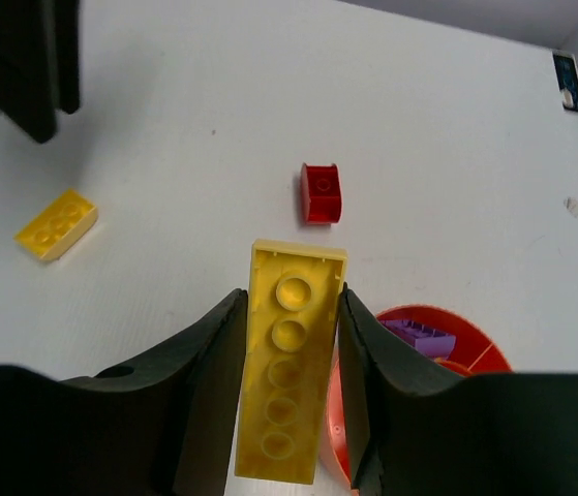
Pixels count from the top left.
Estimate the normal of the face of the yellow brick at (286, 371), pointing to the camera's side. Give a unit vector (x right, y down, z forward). [-0.01, 0.15, -0.99]
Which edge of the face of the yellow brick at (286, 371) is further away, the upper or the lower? Lower
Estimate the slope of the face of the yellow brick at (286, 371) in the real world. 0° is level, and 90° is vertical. 31 deg
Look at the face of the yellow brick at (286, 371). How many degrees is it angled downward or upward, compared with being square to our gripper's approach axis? Up by 41 deg
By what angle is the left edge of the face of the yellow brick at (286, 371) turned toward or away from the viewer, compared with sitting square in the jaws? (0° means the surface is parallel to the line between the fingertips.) Toward by 3 deg
